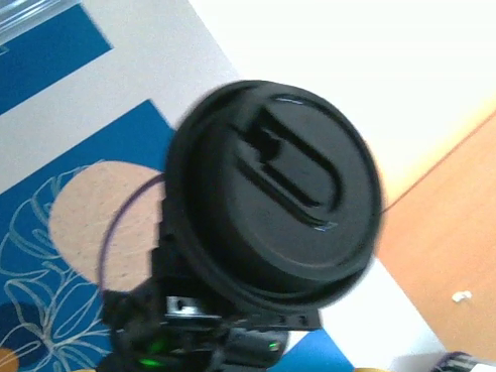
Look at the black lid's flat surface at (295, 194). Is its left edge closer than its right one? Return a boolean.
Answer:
True
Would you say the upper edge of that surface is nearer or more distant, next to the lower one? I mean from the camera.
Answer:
More distant.
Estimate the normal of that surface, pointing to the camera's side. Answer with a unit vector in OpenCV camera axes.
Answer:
[0.48, -0.28, -0.83]
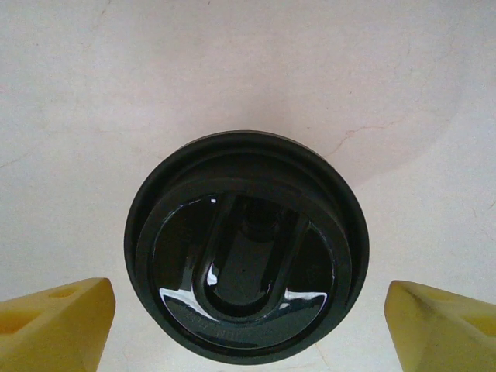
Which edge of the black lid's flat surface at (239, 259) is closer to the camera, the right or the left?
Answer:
Right.
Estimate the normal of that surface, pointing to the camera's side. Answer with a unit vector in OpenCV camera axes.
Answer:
[-0.10, 0.27, -0.96]
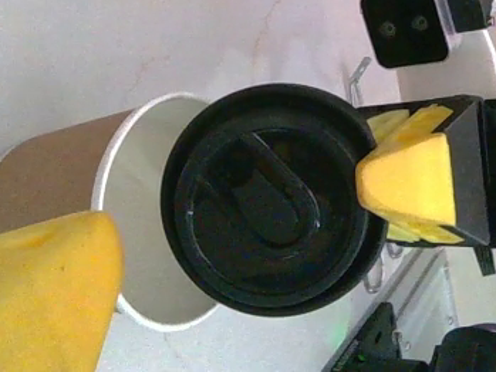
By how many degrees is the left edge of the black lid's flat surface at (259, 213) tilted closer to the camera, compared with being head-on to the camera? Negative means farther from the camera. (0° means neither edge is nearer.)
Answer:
-5
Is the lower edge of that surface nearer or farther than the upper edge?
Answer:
Farther.
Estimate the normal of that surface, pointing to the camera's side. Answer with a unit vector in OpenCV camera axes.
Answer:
[-0.11, 0.27, -0.96]
